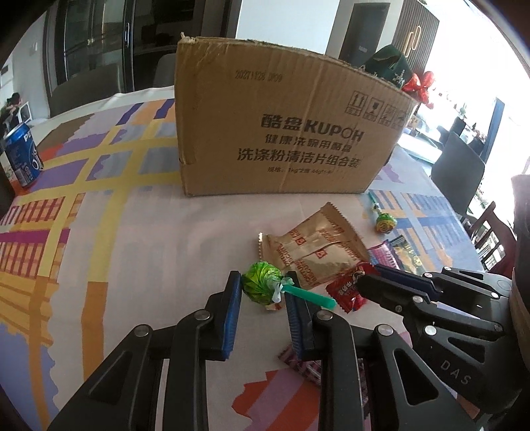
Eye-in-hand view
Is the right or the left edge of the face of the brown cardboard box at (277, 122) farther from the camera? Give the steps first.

Normal (right, down, forward): [0.20, 0.79, -0.58]
Result: Right

